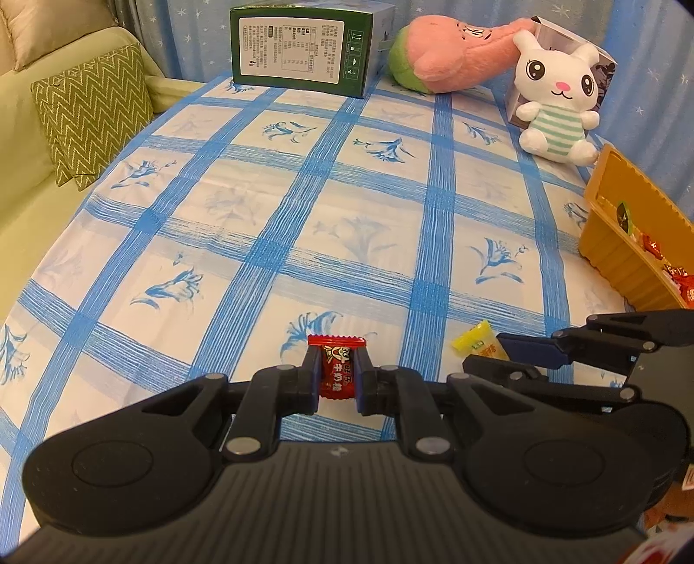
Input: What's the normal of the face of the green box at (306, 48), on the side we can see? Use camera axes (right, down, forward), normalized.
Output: [-0.23, 0.76, -0.61]
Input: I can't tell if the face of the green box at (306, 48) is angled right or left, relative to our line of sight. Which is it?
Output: Left
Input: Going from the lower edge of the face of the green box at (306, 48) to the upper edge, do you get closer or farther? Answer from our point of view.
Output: Closer
